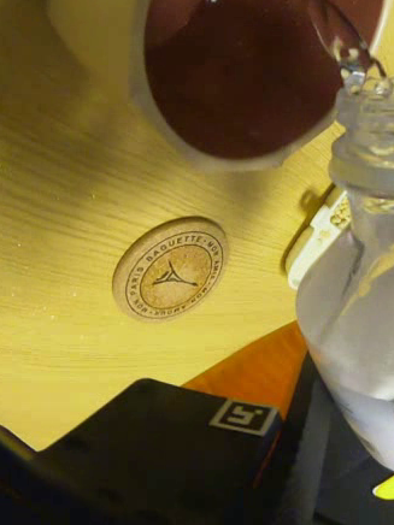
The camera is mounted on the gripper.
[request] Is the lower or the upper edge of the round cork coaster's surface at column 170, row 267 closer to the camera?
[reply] The upper edge
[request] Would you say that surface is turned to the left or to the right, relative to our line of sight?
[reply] To the right
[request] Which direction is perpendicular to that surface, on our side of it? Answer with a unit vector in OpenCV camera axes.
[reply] (0.61, 0.49, -0.62)
